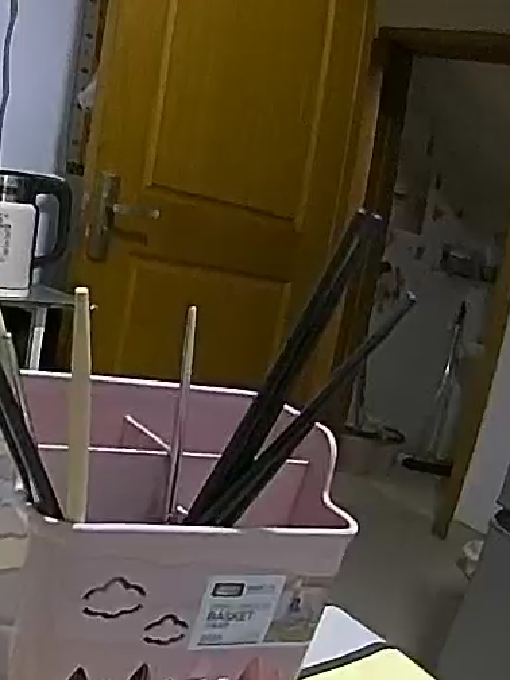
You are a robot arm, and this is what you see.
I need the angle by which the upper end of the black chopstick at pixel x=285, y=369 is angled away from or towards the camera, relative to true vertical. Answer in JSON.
{"direction": "away", "degrees": 1}
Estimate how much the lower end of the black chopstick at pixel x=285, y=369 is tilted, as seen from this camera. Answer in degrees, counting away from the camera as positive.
8
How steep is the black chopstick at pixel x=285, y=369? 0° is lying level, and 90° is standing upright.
74°
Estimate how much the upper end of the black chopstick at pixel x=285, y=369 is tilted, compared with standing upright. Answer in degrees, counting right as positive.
16
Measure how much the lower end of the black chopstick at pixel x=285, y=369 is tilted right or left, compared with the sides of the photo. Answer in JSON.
{"direction": "left", "degrees": 29}
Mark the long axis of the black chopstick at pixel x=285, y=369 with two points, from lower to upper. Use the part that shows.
x=196, y=527 and x=368, y=210
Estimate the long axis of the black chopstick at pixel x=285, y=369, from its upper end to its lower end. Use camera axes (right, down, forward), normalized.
[-0.47, 0.87, 0.13]
